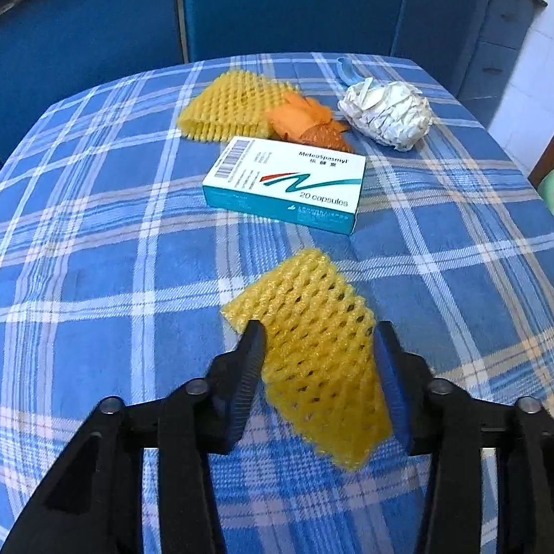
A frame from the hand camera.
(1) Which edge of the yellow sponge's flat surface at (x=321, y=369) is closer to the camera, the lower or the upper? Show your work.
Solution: Normal (right, down, forward): [-0.15, -0.44, -0.88]
Result: lower
